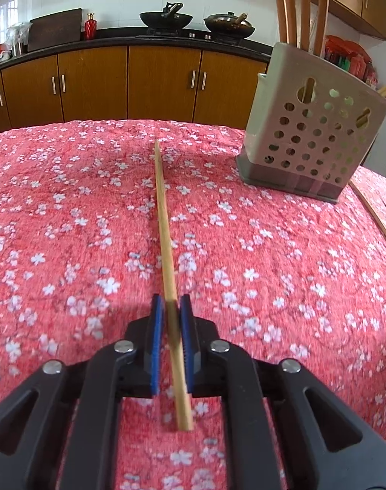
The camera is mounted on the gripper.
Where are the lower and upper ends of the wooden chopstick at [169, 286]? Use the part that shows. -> [184, 431] and [156, 139]
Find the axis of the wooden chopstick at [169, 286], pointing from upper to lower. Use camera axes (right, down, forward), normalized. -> x=0.14, y=0.78, z=-0.61
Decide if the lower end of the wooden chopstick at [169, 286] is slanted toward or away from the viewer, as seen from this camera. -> toward the viewer
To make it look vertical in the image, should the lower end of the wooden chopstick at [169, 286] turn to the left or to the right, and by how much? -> turn it 6 degrees to the left
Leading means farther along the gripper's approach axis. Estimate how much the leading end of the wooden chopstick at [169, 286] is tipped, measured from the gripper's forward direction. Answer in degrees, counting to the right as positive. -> -6
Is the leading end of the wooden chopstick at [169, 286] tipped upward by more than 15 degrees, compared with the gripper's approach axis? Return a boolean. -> true
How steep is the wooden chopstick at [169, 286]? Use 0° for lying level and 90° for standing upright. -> 1 degree
